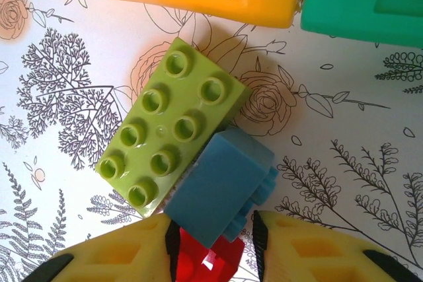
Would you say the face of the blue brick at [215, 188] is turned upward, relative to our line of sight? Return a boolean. False
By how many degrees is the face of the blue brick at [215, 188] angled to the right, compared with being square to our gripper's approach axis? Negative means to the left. -14
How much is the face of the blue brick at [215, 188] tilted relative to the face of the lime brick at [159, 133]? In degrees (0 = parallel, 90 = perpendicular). 5°
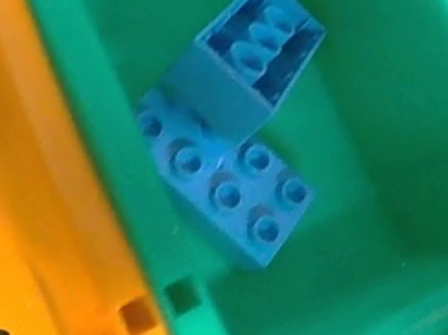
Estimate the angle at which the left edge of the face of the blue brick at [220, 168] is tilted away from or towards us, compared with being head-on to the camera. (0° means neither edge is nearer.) Towards us by 16°
